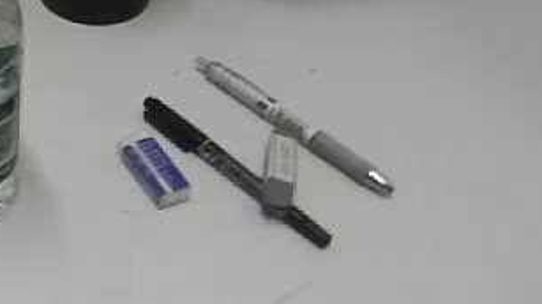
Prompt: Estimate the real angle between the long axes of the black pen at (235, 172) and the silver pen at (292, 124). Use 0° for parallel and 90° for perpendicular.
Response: 1 degree.

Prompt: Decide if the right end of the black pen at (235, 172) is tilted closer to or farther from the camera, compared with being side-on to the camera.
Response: Closer.

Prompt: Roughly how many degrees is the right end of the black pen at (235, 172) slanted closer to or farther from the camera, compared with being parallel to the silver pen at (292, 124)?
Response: Closer by 1 degree.

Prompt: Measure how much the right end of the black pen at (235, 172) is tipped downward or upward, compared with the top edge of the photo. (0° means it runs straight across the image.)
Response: Down by 38 degrees.

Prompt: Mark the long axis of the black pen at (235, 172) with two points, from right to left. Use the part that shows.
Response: (329, 244) and (143, 102)

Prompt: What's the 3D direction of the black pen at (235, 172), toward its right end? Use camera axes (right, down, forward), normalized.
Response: (0.74, 0.57, -0.36)

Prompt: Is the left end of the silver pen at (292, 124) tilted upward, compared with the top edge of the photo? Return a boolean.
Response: True

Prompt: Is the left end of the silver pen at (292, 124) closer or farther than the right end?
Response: Farther.

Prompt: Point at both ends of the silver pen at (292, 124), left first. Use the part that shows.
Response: (196, 59) and (392, 192)

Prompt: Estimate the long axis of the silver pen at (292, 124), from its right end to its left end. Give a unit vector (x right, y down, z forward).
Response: (-0.76, -0.55, 0.34)

